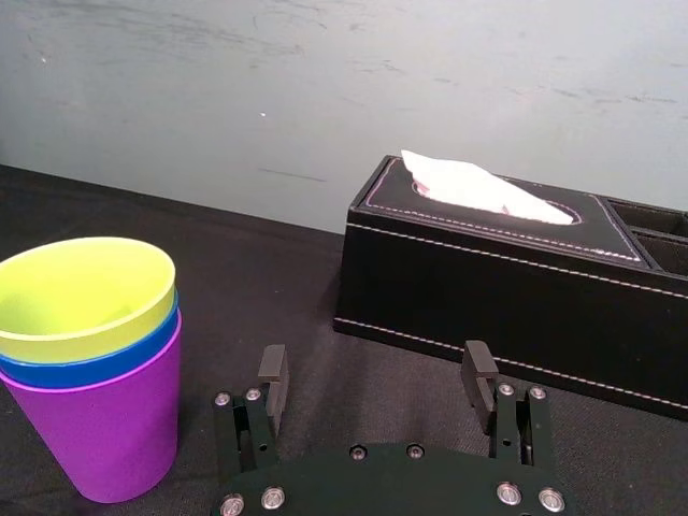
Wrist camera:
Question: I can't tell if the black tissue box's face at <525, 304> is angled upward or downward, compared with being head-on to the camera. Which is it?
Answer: downward

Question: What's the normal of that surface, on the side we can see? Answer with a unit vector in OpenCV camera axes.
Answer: [-0.27, 0.48, -0.83]

